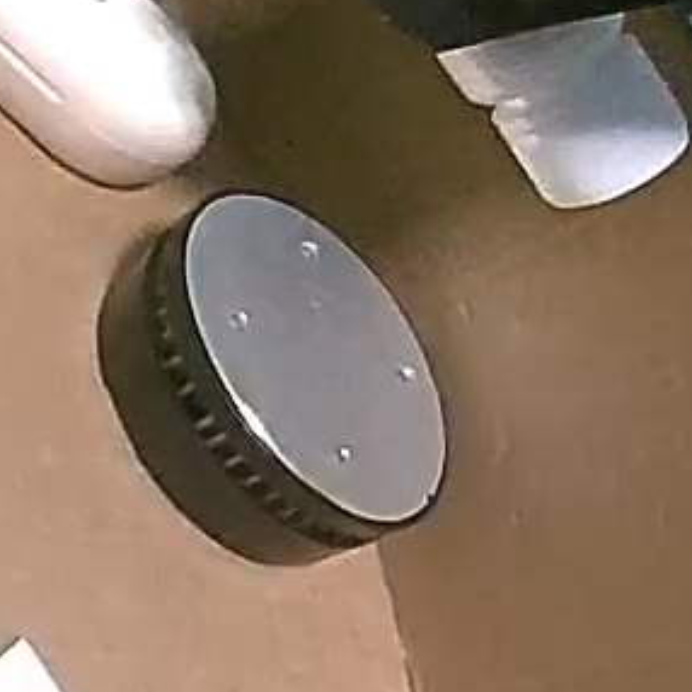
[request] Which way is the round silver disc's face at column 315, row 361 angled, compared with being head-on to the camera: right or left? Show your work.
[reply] Normal (right, down, forward): [0.67, -0.44, -0.60]
Result: right
